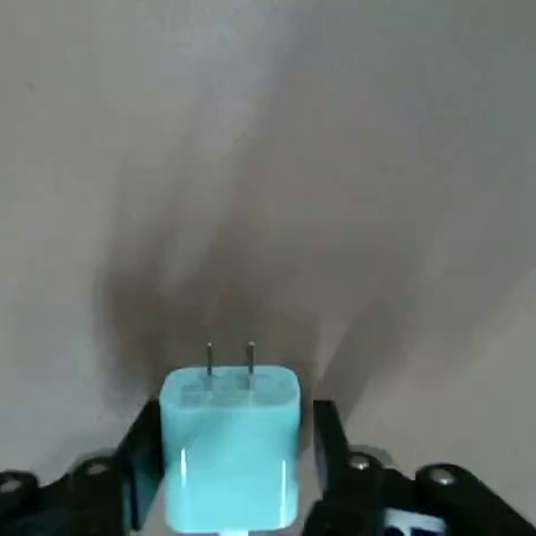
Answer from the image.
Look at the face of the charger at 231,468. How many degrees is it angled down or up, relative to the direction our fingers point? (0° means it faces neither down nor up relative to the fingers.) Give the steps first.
Normal (right, down, forward): (0.06, 0.16, -0.98)
Fingers: (0.00, -0.13, 0.99)
Result: Down by 2°

